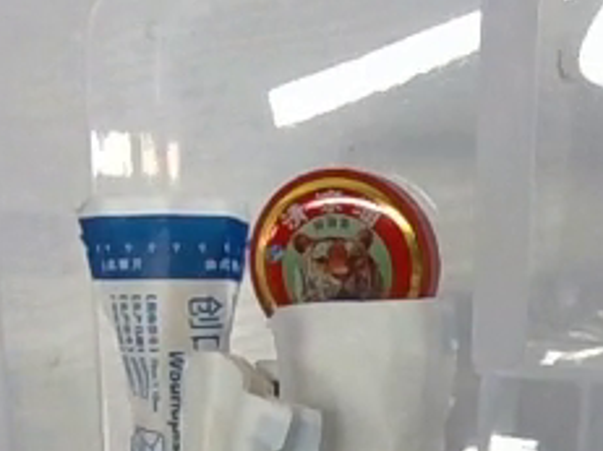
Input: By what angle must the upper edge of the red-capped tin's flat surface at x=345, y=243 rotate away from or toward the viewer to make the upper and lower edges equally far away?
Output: turn it toward the viewer by 3°
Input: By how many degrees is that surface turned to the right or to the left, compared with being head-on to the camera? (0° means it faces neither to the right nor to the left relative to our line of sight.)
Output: to the left by 13°
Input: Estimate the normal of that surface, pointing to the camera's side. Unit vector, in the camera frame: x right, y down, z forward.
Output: [-0.26, -0.07, -0.96]
